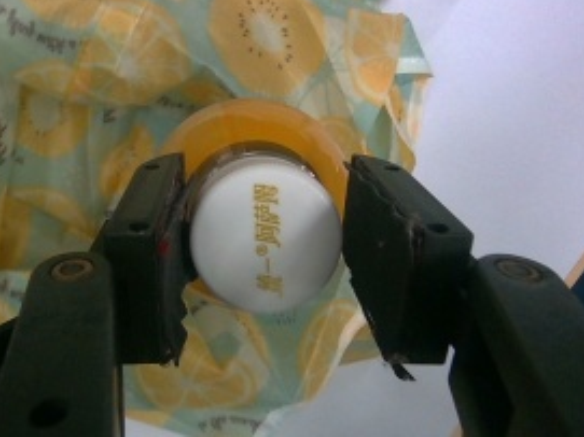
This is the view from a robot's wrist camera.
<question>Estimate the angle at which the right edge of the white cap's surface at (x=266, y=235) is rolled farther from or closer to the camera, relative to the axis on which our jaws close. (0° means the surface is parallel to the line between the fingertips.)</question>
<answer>closer to the camera by 1°</answer>
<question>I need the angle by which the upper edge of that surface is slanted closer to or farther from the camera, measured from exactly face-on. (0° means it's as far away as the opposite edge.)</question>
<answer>closer to the camera by 16°</answer>
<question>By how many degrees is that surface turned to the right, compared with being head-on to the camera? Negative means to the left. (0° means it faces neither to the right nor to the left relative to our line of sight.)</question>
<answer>4</answer>
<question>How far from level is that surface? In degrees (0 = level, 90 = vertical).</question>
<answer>4°</answer>
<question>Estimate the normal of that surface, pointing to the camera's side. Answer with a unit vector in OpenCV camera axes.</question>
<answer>(0.12, 0.25, -0.96)</answer>
